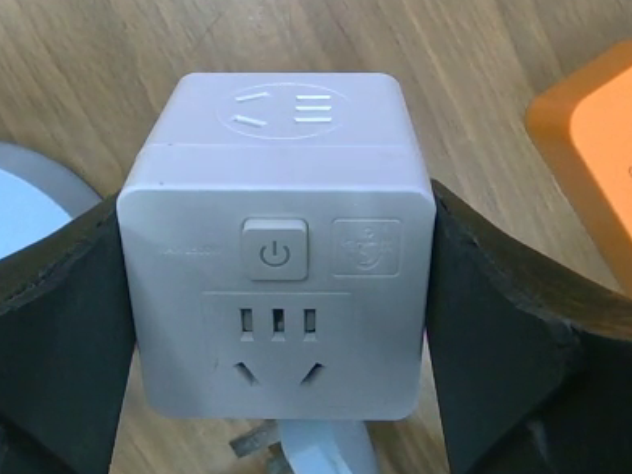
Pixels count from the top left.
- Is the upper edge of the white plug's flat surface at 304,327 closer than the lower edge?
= Yep
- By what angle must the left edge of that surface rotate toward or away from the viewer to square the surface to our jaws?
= Turn it 1° toward the viewer
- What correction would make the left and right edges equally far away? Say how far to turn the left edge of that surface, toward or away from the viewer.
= Turn it 1° toward the viewer
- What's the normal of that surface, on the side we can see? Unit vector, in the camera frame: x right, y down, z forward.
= x=0.00, y=0.54, z=-0.84
